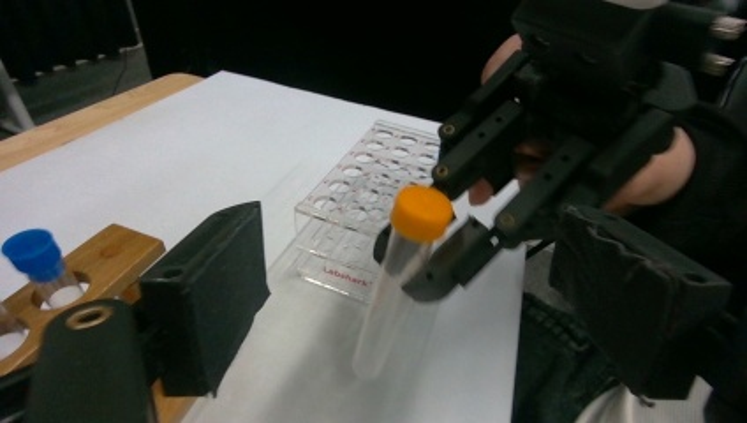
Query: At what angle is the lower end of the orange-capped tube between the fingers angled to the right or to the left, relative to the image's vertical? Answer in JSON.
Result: {"direction": "left", "degrees": 19}
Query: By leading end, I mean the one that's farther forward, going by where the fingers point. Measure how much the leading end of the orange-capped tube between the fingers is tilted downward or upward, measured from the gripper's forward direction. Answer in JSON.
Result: {"direction": "down", "degrees": 71}
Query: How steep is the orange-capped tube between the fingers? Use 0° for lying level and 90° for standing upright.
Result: 83°.
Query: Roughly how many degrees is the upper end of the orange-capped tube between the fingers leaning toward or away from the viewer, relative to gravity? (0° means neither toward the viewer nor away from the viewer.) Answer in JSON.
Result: {"direction": "away", "degrees": 4}
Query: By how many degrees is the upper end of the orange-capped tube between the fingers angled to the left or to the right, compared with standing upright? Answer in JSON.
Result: {"direction": "right", "degrees": 6}
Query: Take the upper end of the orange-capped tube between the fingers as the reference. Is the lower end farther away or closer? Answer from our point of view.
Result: Farther away.
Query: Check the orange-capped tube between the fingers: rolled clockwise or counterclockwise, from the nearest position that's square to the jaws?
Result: CW.
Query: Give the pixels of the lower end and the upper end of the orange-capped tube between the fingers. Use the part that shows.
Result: (364, 378) and (430, 187)
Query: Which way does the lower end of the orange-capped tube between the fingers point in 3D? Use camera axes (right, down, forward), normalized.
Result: (-0.20, 0.79, 0.58)
